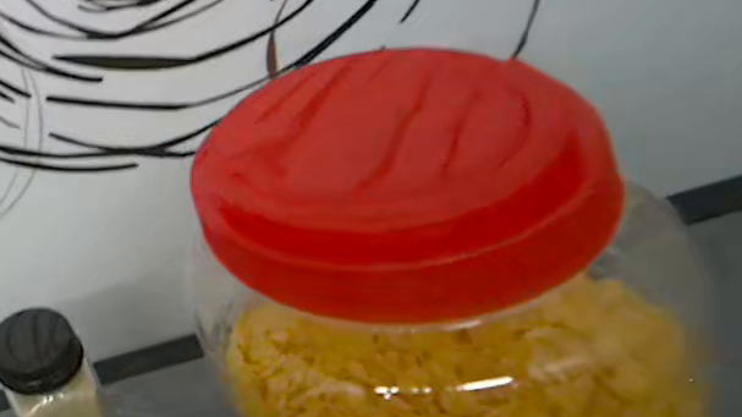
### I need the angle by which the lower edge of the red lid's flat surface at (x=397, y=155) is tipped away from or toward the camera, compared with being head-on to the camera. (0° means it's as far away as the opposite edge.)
toward the camera by 52°

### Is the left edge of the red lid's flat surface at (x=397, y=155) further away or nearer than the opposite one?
further away

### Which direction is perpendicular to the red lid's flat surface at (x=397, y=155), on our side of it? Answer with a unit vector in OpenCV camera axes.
x=-0.16, y=-0.76, z=-0.63

